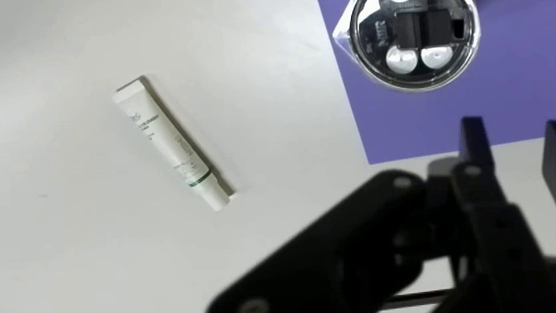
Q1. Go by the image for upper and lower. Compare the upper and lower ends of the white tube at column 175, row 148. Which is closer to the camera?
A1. The upper end

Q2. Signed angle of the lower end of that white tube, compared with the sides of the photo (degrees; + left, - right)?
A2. -40

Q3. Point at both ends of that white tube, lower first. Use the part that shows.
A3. column 223, row 207 and column 123, row 86

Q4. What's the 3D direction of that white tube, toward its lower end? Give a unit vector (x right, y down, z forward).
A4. [0.57, 0.78, 0.26]

